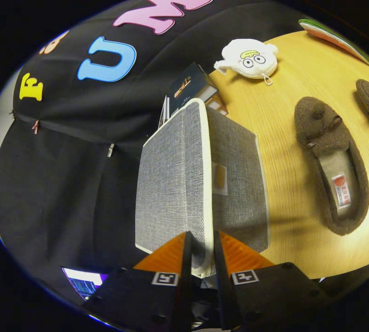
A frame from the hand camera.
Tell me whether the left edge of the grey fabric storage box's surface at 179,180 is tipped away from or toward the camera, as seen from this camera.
away
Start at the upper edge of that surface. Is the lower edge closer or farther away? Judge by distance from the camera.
closer
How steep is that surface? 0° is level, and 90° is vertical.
2 deg
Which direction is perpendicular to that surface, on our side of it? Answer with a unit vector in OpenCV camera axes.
(-0.82, -0.22, -0.53)
